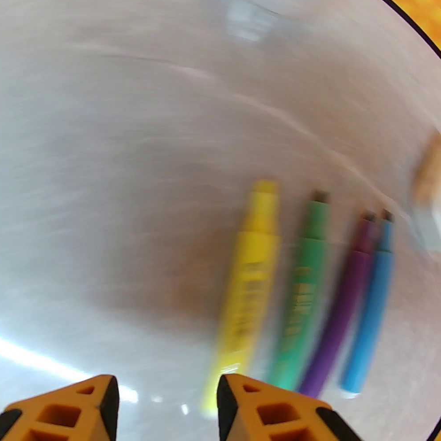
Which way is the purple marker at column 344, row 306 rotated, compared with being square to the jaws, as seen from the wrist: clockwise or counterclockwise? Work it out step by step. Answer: Ends: upper column 371, row 213; lower column 304, row 394
Axis, lower to upper (right, down, forward): x=0.38, y=-0.90, z=0.21
Fingers: x=-0.18, y=-0.43, z=0.89
Result: Clockwise
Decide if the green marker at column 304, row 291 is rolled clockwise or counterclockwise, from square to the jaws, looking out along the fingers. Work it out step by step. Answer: Ends: upper column 318, row 191; lower column 278, row 388
Axis, lower to upper (right, down, forward): x=0.17, y=-0.98, z=0.13
Fingers: x=-0.18, y=-0.43, z=0.89
Result: Clockwise
